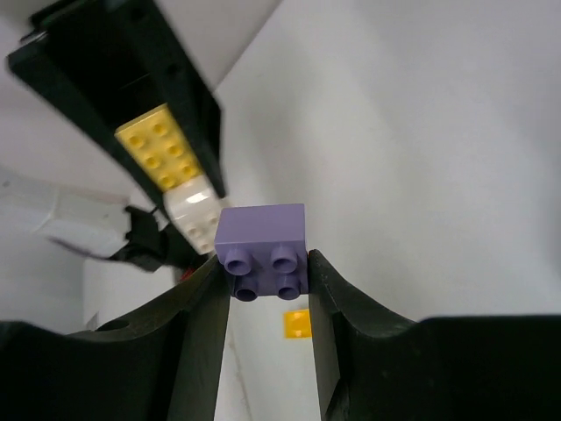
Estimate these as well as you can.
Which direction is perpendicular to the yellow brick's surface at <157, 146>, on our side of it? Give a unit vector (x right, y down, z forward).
(0.18, 0.38, -0.91)
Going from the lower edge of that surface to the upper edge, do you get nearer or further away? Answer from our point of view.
nearer
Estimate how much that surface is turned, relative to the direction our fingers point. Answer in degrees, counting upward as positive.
27
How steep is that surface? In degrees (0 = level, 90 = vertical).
66 degrees
